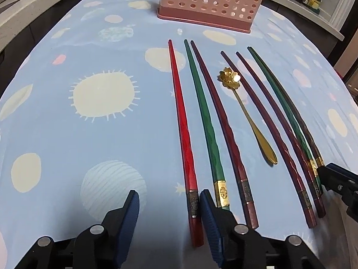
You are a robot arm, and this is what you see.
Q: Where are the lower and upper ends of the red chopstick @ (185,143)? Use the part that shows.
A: (197,247) and (169,39)
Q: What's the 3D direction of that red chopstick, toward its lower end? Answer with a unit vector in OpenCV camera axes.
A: x=0.10, y=0.85, z=-0.52
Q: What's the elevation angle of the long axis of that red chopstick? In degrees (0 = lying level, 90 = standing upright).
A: 0 degrees
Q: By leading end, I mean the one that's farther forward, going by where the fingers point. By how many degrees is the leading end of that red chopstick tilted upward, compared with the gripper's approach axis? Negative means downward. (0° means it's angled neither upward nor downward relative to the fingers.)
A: 46
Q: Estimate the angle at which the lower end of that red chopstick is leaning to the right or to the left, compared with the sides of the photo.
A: 8 degrees right
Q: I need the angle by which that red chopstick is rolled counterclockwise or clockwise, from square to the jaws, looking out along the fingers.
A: 6 degrees CCW
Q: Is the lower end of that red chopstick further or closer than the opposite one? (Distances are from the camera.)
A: Closer
